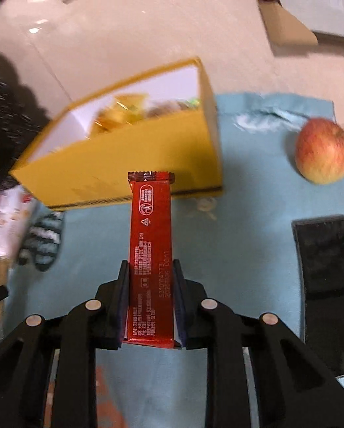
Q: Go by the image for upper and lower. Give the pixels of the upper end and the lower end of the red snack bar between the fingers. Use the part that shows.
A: (152, 172) and (151, 348)
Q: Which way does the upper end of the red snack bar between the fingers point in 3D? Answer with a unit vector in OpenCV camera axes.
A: [-0.04, -0.87, 0.49]
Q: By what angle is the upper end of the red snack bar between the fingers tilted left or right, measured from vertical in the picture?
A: 0°
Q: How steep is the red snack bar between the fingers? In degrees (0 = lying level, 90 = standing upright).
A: 8°
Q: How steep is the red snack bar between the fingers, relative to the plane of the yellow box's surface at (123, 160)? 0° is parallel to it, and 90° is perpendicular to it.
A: 80°
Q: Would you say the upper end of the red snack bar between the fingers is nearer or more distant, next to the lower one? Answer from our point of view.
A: more distant
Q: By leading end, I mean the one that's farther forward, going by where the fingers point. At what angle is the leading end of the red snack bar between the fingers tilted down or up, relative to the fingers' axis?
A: up by 46°
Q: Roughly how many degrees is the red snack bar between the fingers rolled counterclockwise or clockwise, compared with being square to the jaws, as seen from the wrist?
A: 0°
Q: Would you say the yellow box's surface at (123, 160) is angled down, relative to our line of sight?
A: yes
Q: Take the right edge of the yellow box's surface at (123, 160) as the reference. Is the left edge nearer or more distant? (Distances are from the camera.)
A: more distant
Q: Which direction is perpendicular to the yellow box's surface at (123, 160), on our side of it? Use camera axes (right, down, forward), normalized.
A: [-0.13, 0.84, -0.53]
